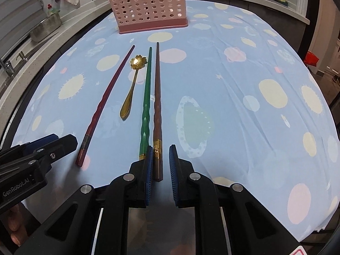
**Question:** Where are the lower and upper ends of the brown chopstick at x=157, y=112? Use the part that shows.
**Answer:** x=158, y=181 and x=157, y=42

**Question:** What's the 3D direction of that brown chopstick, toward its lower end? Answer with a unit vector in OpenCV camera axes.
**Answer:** x=0.05, y=0.87, z=-0.48

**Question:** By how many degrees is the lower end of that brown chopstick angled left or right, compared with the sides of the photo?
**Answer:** 0 deg

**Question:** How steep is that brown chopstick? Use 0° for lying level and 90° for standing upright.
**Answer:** 1 deg

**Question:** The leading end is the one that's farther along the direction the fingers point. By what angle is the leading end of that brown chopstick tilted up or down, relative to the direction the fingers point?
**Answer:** up by 41 deg

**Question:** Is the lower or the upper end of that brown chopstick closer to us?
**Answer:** lower

